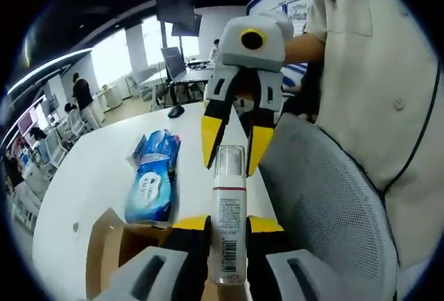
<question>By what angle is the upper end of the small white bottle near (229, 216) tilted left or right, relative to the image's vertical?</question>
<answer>Right by 1 degree</answer>
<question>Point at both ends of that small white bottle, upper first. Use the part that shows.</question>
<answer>(230, 146) and (228, 284)</answer>
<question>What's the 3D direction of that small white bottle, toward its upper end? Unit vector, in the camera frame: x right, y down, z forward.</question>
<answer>(0.04, -0.86, 0.51)</answer>
